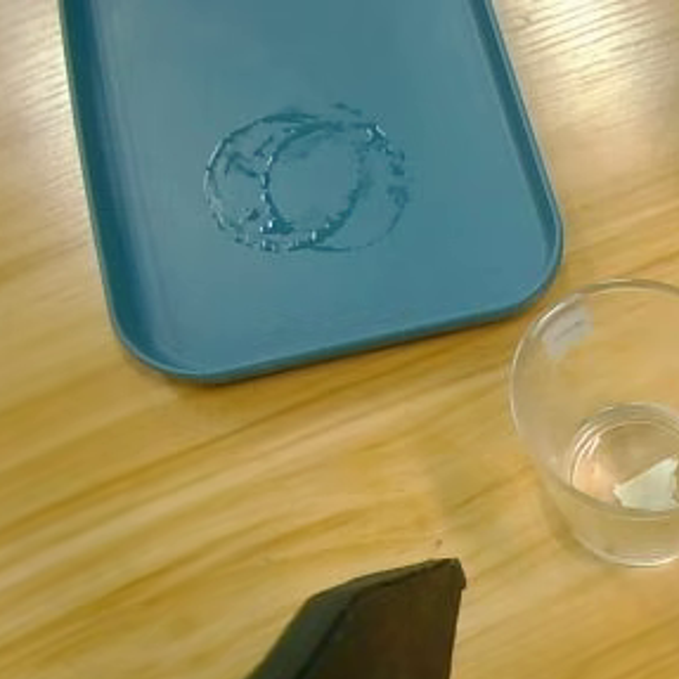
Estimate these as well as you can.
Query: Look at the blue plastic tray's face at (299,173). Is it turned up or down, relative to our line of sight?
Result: Up.
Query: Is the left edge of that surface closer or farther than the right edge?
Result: Farther.
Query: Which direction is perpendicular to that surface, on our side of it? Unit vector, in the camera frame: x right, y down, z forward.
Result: [-0.32, -0.47, -0.82]
